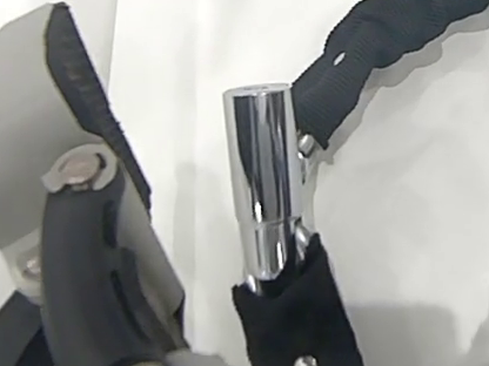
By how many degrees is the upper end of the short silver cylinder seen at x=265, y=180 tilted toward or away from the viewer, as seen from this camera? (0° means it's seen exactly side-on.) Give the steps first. Ends: upper x=251, y=86; lower x=279, y=280
Axis, lower to upper (right, down, forward): (-0.16, -0.95, -0.27)
Result: 16° toward.
